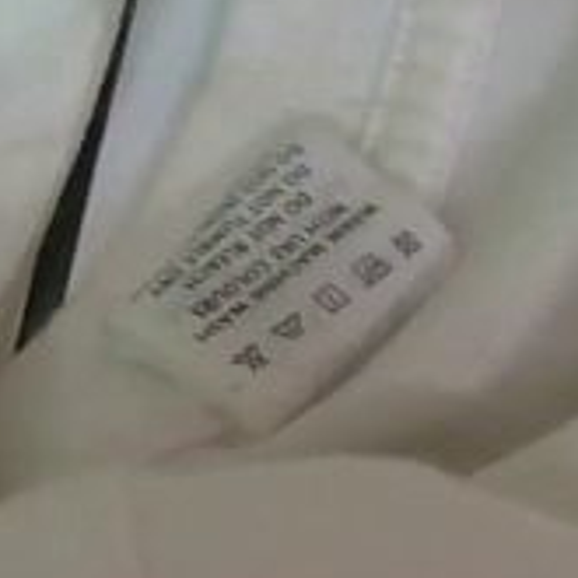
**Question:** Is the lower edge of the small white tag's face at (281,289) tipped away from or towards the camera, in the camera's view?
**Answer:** towards the camera

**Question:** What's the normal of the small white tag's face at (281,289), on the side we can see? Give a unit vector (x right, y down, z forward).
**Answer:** [-0.12, -0.41, -0.90]

